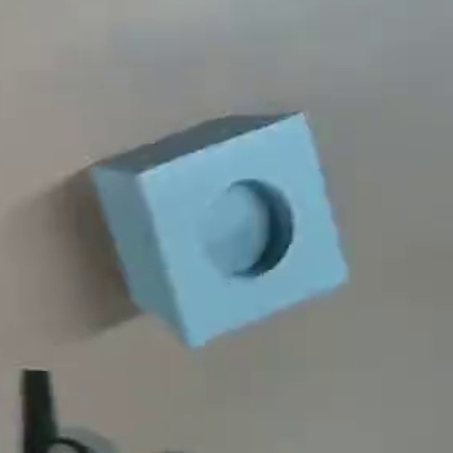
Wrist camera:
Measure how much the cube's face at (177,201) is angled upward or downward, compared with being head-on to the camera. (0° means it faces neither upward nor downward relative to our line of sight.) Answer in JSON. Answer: {"direction": "down", "degrees": 7}
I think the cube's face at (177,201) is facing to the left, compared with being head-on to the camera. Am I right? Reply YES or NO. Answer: NO
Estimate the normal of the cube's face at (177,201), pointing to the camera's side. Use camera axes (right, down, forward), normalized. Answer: x=0.45, y=0.15, z=-0.88
